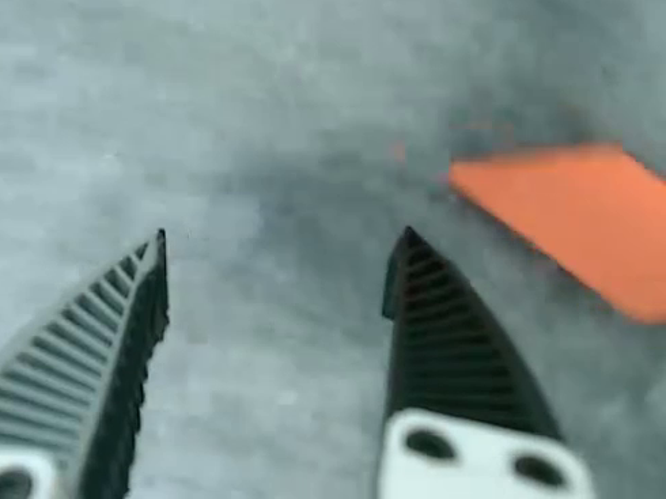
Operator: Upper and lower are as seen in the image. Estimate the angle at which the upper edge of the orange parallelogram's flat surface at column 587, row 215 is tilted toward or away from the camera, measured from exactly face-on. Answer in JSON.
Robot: {"direction": "toward", "degrees": 5}
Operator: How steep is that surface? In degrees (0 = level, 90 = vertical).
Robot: 3 degrees.
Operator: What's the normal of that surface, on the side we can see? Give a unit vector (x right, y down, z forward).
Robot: x=0.02, y=0.15, z=-0.99
